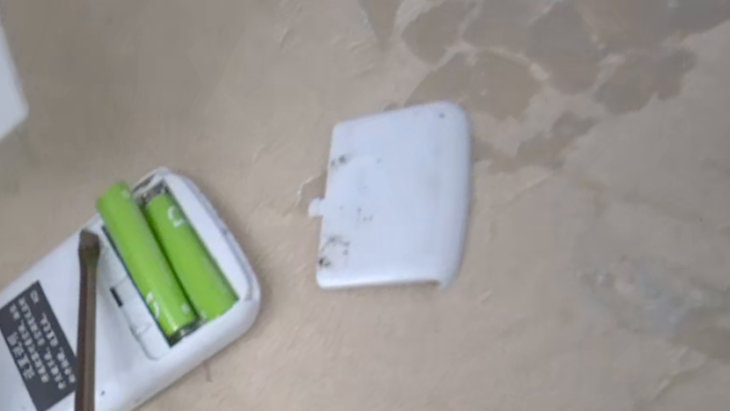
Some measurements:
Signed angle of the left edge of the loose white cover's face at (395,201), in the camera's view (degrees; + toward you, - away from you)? 3
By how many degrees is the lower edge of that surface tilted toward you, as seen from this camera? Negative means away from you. 35
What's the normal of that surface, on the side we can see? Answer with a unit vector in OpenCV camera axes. [0.01, -0.57, -0.82]
